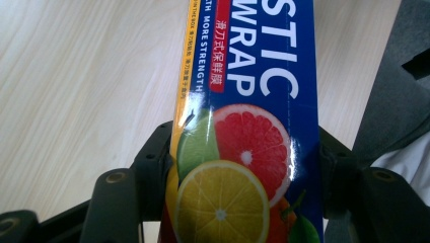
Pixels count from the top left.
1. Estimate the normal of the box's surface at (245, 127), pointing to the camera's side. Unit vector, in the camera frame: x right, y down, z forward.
(0.09, -0.24, -0.97)
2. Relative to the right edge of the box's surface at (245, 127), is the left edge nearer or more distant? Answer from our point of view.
nearer
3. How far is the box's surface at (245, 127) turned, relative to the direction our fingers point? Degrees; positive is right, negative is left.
6
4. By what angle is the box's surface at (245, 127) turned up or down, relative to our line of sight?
13° up
